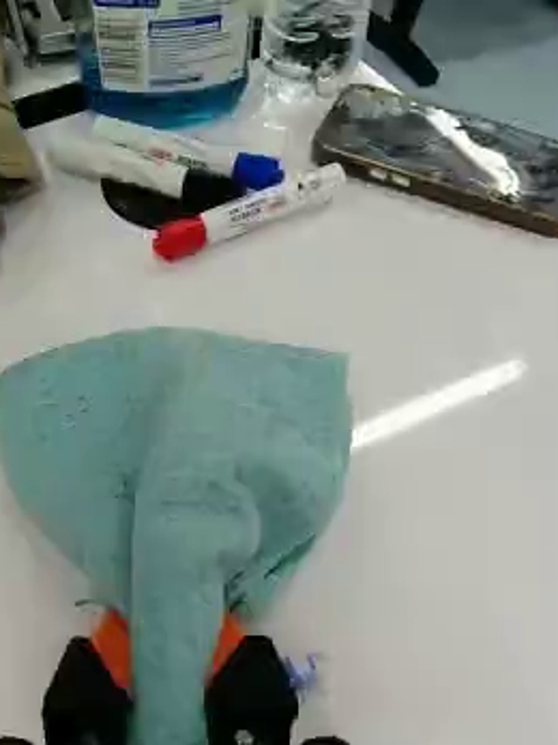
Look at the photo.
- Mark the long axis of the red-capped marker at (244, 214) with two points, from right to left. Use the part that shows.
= (345, 177) and (153, 249)
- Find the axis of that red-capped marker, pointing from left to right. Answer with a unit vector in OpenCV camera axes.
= [0.83, -0.33, 0.44]
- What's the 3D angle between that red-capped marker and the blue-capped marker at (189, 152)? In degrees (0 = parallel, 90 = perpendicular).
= 49°
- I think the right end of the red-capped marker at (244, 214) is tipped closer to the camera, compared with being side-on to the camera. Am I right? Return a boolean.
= false
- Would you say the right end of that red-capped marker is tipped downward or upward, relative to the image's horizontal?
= up
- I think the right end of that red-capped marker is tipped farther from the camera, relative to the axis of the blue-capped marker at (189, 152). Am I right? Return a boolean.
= true
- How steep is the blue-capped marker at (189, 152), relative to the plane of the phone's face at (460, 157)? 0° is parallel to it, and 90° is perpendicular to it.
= 1°
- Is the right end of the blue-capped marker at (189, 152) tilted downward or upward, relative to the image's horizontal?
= down
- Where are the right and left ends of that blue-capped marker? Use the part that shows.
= (282, 177) and (92, 127)
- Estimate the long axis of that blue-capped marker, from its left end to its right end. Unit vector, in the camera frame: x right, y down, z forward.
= [0.94, 0.33, -0.04]
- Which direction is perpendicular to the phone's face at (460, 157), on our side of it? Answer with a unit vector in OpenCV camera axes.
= [0.18, -0.62, -0.76]
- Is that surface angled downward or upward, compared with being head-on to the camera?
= up
